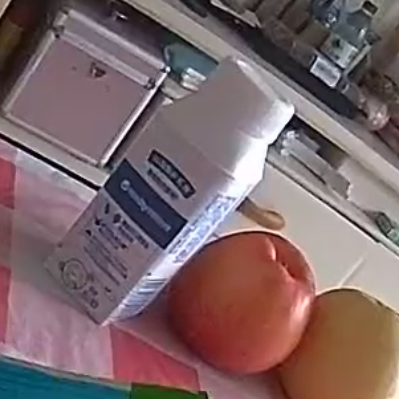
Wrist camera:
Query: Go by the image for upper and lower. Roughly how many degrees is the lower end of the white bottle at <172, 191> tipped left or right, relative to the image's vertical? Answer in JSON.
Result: {"direction": "left", "degrees": 39}
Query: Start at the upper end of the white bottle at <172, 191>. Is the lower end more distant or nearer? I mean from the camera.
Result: More distant.
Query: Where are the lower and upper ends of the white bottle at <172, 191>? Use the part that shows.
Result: <78, 305> and <264, 78>
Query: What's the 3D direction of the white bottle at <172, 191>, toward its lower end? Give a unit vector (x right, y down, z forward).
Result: x=-0.63, y=0.74, z=0.23
